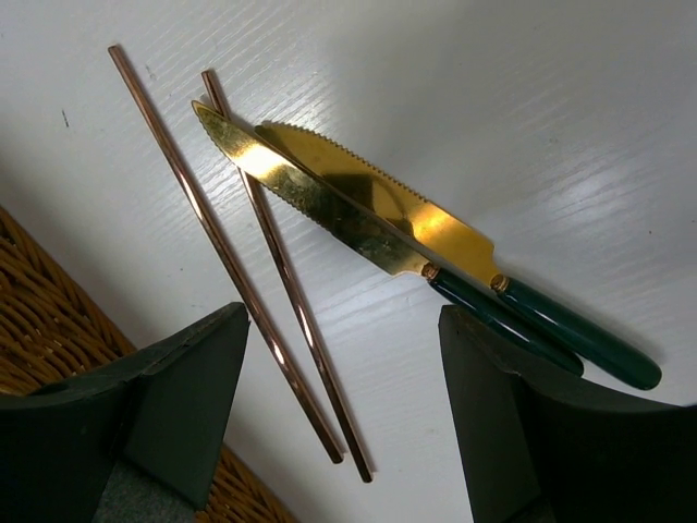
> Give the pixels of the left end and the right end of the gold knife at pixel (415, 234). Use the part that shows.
(195, 101) and (658, 381)
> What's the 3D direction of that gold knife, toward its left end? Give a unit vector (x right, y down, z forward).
[-0.86, -0.51, -0.07]
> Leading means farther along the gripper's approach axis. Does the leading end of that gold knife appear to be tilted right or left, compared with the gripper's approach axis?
left
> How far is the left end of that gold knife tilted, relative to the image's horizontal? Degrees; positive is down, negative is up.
-31
